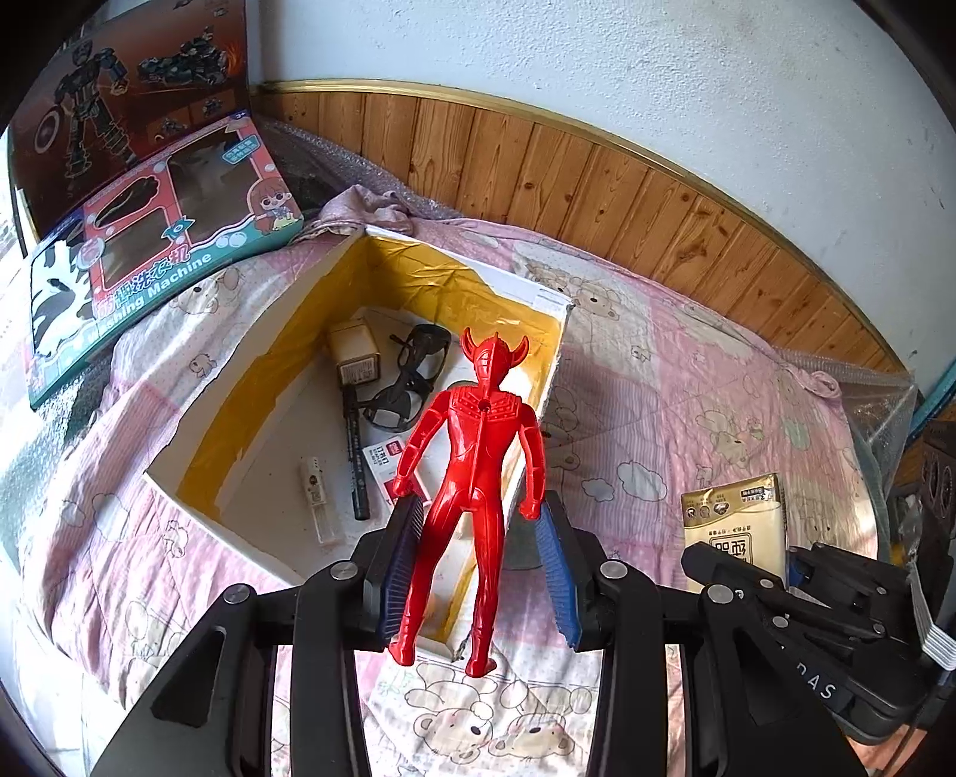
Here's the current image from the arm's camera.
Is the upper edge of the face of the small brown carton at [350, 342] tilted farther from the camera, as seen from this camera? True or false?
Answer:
True
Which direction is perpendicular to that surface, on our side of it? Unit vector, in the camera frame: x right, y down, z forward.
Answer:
(0.18, -0.54, -0.82)
